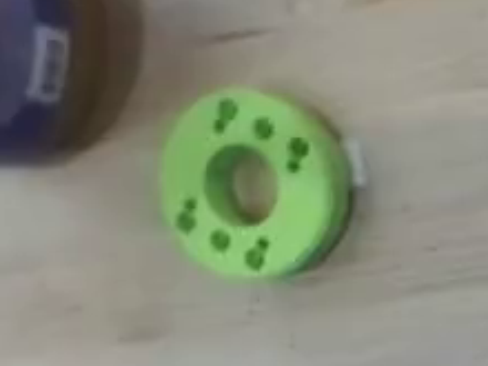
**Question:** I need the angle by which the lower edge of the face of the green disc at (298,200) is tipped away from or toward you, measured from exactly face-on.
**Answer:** toward by 1°

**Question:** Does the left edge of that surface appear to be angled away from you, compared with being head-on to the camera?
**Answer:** yes

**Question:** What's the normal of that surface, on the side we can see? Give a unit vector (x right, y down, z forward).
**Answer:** [-0.56, -0.02, -0.83]

